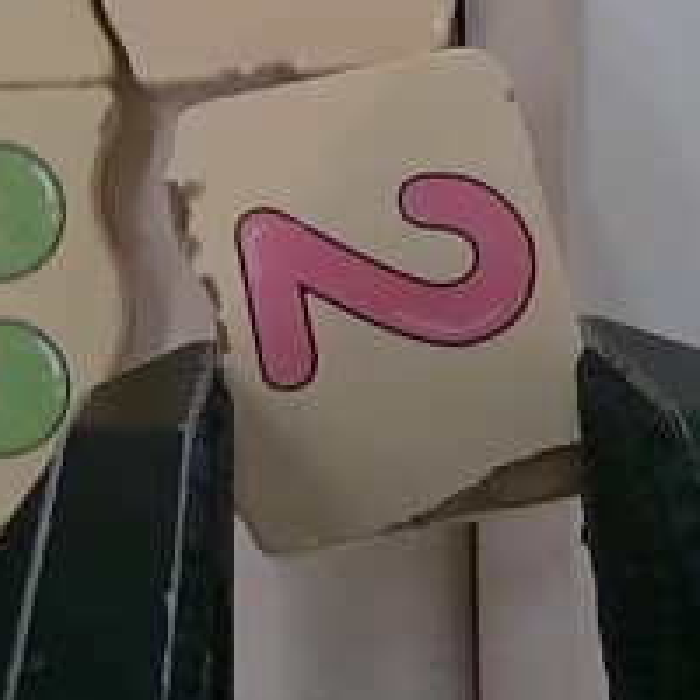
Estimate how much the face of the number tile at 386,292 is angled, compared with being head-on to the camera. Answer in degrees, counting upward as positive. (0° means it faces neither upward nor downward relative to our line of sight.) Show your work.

Normal (right, down, forward): (-0.02, -0.22, -0.98)
Result: 15

